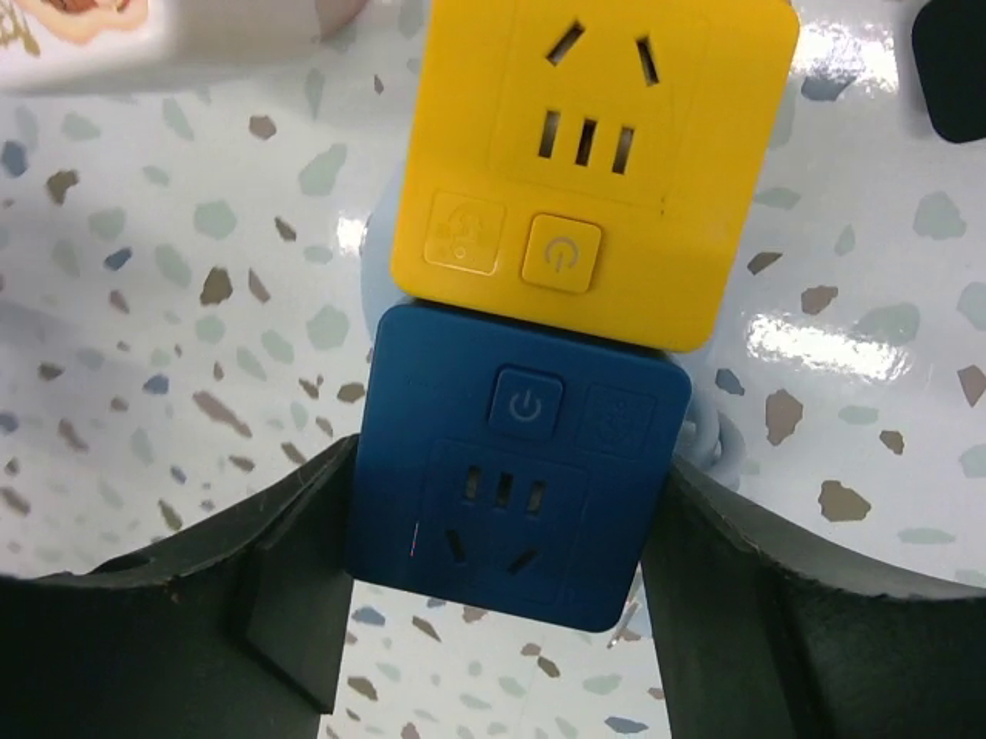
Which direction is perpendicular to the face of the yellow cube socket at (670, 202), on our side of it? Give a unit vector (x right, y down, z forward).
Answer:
(-0.06, 0.22, -0.97)
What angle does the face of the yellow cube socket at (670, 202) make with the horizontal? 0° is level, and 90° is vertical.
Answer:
17 degrees
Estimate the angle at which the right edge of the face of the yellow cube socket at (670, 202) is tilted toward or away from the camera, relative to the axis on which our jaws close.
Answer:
2 degrees toward
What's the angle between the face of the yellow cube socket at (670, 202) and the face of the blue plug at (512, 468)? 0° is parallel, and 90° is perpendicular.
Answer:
1 degree
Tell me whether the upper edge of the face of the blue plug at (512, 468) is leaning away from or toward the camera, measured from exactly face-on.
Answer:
toward
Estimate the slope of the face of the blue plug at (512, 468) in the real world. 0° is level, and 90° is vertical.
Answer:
16 degrees
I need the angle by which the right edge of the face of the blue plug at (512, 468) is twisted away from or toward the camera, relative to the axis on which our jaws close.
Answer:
4 degrees toward
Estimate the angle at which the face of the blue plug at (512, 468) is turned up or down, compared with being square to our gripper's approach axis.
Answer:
36 degrees up
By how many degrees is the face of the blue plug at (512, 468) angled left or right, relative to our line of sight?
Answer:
3 degrees left
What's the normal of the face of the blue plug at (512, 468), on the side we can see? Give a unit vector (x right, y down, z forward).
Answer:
(-0.08, 0.22, -0.97)
